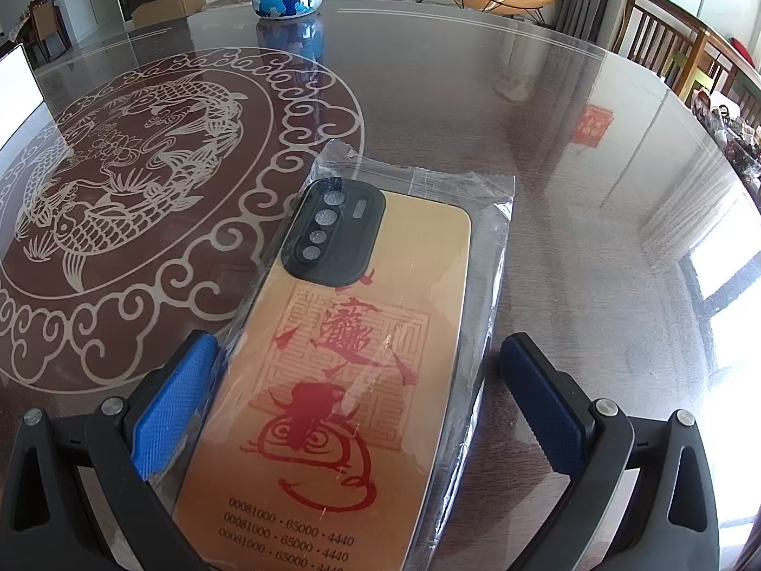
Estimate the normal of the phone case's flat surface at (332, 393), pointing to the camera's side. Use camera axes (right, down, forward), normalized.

[0.10, -0.47, -0.88]

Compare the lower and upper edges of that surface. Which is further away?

Upper.

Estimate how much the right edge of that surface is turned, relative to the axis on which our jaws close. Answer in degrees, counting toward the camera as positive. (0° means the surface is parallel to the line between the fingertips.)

-2

